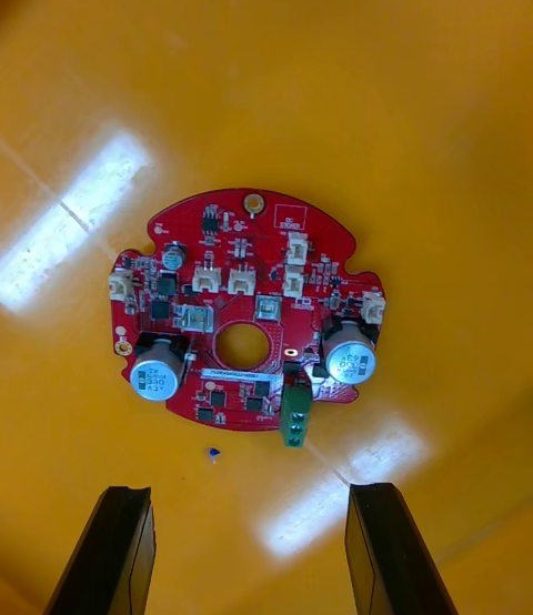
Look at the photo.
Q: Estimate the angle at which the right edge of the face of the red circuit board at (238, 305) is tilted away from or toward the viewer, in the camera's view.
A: 5 degrees toward
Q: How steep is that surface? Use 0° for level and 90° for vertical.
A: 9 degrees
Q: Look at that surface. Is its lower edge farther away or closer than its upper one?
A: farther away
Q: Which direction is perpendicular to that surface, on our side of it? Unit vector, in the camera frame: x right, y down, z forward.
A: x=-0.02, y=0.42, z=-0.91
